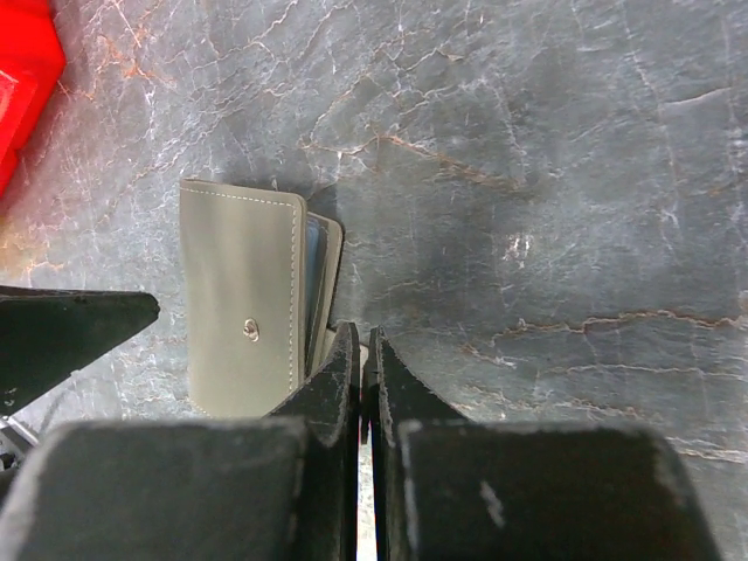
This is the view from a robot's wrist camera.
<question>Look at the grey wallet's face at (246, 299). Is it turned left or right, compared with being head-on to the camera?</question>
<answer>left</answer>
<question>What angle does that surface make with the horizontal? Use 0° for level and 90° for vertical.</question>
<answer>4 deg</answer>
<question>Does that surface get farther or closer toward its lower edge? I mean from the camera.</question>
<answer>farther</answer>
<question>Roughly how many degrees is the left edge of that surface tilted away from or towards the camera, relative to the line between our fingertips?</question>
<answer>36 deg away from the camera</answer>
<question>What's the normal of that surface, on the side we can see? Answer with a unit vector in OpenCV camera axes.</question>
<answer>x=-0.58, y=0.23, z=-0.78</answer>
